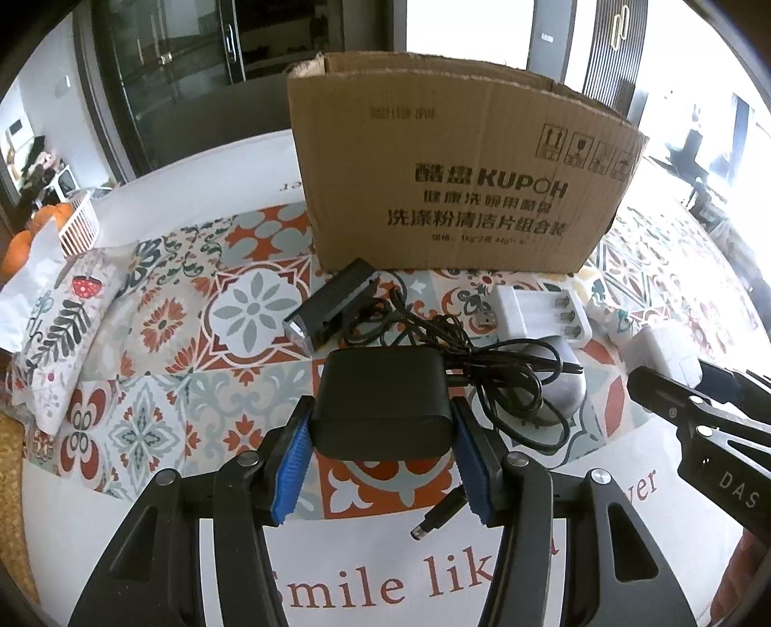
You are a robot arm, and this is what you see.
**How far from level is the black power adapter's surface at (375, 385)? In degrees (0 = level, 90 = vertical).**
17°

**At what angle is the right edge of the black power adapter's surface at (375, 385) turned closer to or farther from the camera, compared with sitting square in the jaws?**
5° closer

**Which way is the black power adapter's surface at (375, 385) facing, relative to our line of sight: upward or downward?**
up

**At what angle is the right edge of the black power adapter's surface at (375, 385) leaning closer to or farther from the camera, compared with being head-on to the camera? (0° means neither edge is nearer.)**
6° closer

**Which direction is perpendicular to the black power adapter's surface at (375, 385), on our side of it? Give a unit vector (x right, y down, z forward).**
(-0.06, -0.79, -0.61)

